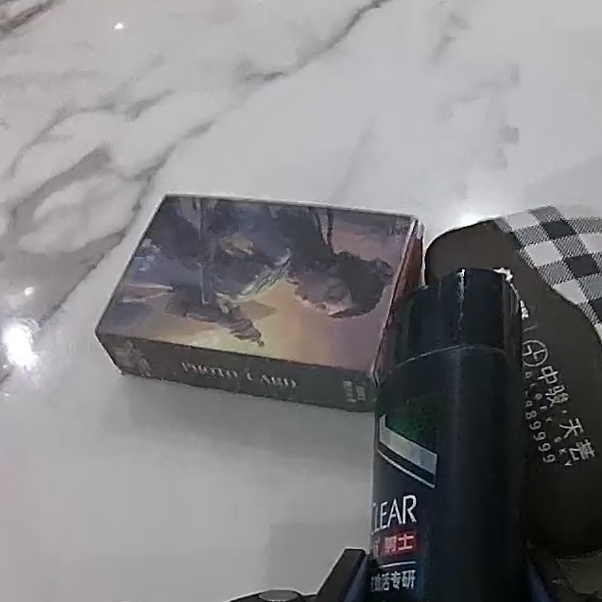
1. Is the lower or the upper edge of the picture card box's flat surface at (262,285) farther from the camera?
The upper edge
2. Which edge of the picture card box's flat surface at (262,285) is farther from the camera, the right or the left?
The left edge
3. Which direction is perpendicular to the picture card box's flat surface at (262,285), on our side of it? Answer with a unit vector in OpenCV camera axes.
(-0.17, -0.59, -0.79)
